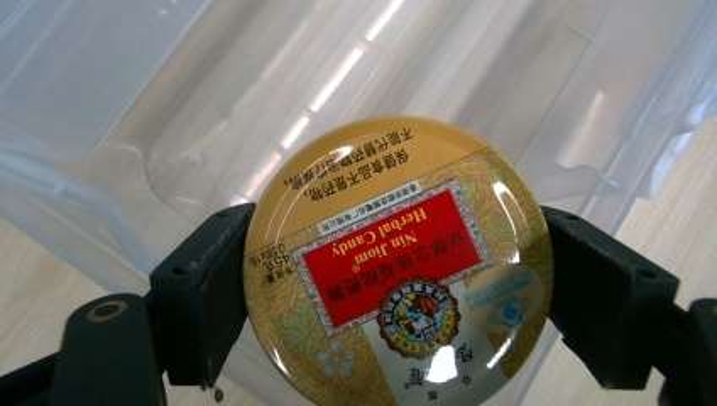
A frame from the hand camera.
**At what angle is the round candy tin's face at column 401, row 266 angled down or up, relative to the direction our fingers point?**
21° up

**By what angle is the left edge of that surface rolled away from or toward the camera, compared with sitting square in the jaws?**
1° toward the camera

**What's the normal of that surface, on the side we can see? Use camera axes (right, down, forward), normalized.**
[0.02, -0.05, -1.00]

